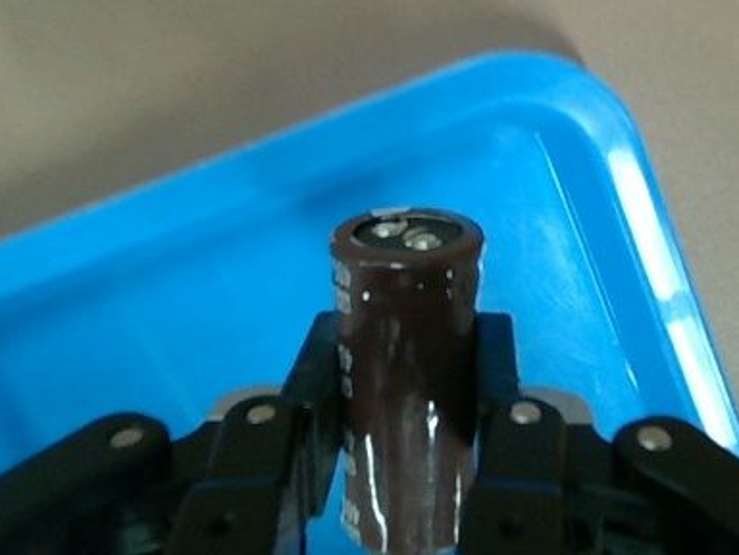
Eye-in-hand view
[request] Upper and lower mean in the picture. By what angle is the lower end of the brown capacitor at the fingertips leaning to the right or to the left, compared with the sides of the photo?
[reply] 0 degrees
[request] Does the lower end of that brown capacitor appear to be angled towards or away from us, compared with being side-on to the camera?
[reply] Away from us
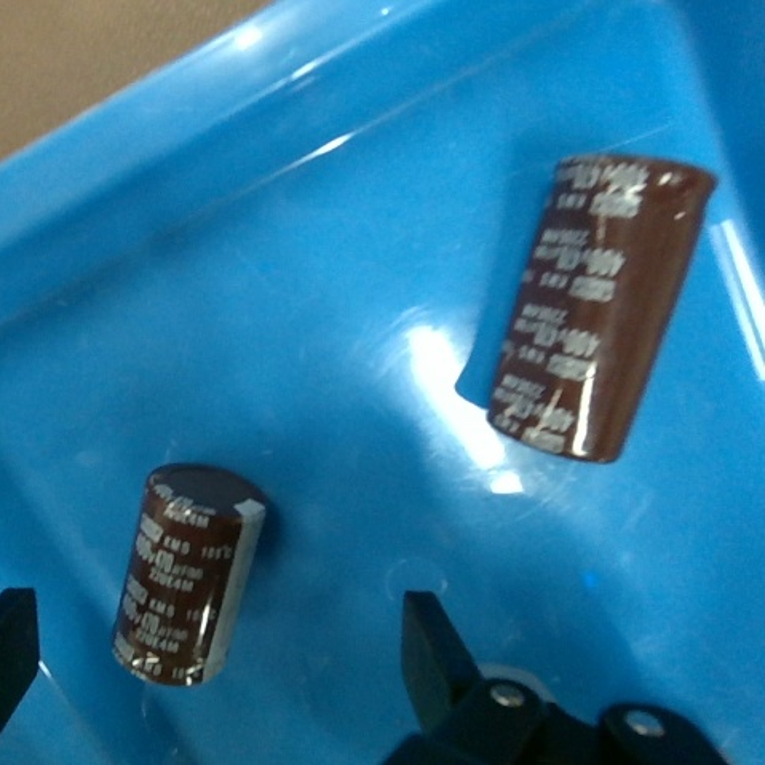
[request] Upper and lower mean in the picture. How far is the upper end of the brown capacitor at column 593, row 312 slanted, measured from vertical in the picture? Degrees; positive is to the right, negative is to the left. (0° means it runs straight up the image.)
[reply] 18
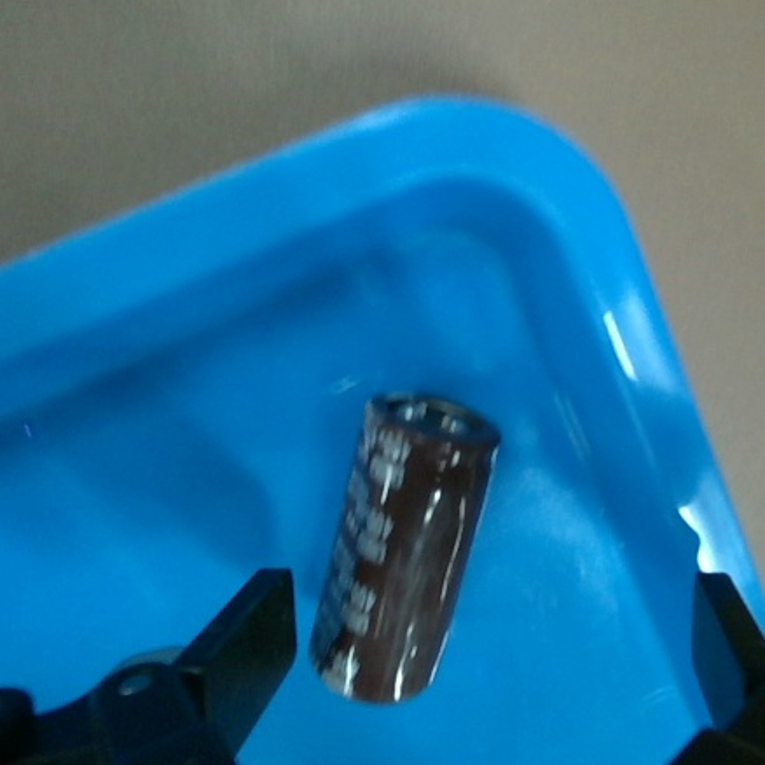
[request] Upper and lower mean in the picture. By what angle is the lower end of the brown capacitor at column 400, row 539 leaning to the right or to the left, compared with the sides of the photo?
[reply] To the left by 15 degrees
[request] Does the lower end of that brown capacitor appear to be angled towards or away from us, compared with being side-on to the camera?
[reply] Away from us
